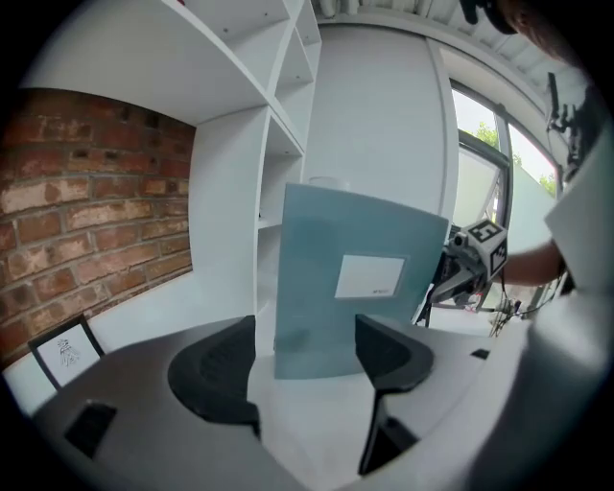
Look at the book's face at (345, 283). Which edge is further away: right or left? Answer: right
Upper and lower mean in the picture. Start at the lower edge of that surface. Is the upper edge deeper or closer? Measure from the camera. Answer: closer
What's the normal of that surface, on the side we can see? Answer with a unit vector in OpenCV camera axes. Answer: [0.11, 0.29, -0.95]
